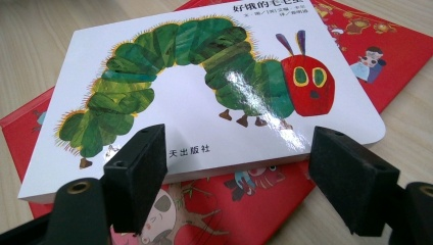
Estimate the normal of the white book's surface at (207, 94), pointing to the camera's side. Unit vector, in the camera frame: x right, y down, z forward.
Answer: x=-0.09, y=-0.50, z=-0.86
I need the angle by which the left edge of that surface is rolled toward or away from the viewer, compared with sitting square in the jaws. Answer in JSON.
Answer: {"direction": "away", "degrees": 6}
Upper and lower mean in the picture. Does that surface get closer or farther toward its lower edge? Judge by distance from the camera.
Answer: closer
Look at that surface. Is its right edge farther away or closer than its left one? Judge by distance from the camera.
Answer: closer
